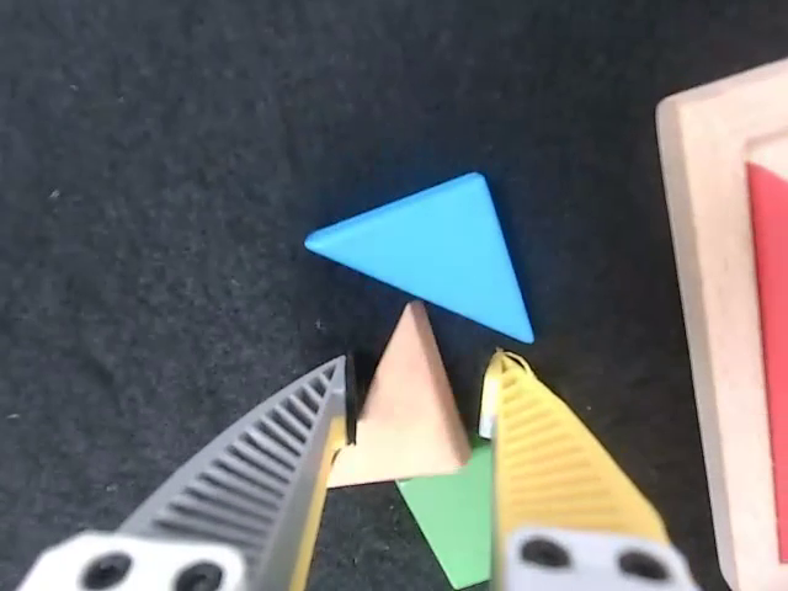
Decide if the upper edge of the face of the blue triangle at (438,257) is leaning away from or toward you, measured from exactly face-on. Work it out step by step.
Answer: Normal (right, down, forward): (-0.02, 0.42, -0.91)
Result: toward me
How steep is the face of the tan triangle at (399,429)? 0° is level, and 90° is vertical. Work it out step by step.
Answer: Normal (right, down, forward): (-0.16, 0.23, -0.96)
Up: (0.02, 0.41, -0.91)
Result: 15°
